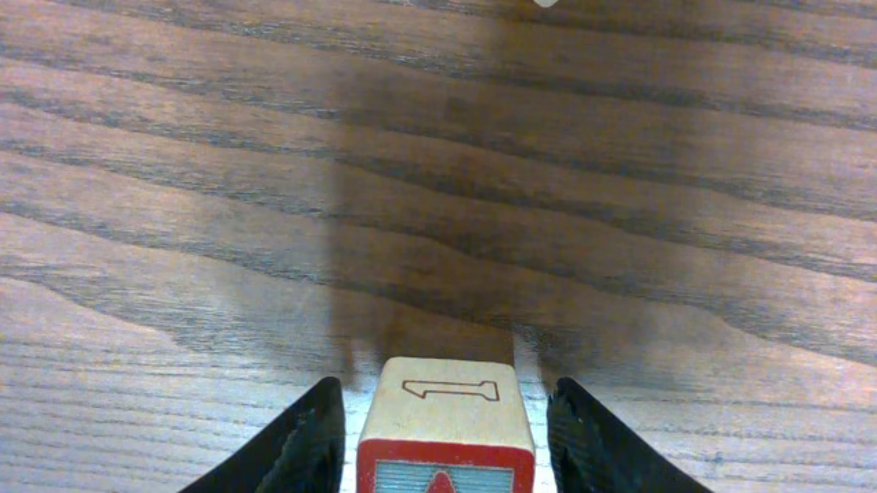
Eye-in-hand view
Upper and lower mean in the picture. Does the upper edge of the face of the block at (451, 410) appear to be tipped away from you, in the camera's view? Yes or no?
Yes

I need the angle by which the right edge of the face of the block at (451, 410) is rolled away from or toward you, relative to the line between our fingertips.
Away by 2 degrees

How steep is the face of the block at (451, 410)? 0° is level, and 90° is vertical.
89 degrees

